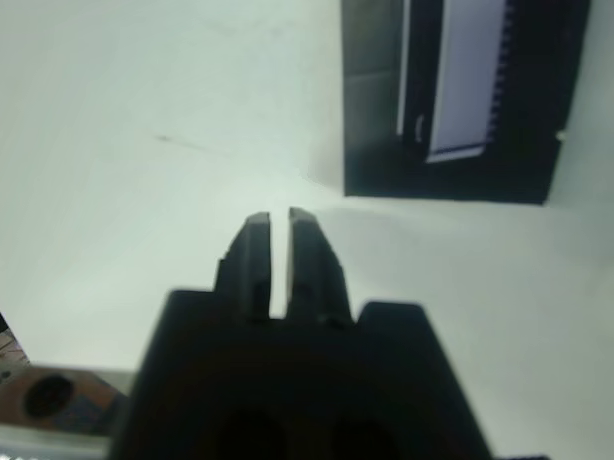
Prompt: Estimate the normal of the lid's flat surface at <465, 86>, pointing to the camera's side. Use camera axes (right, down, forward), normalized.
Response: x=-0.38, y=0.42, z=-0.82

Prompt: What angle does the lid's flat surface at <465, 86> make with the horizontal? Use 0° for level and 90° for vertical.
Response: 1 degree.

